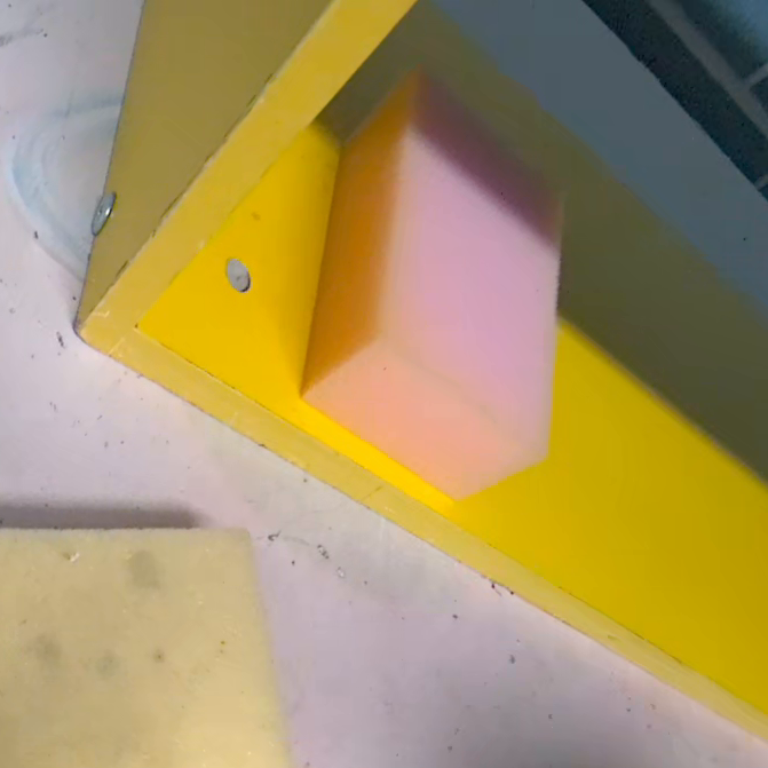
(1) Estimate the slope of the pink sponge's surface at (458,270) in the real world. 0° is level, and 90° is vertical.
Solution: 2 degrees
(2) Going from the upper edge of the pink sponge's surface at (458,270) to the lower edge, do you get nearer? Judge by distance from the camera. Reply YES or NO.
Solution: YES
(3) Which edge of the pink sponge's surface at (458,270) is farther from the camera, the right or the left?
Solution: Right
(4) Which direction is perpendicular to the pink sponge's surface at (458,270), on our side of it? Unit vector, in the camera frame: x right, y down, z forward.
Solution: [0.70, -0.44, -0.56]
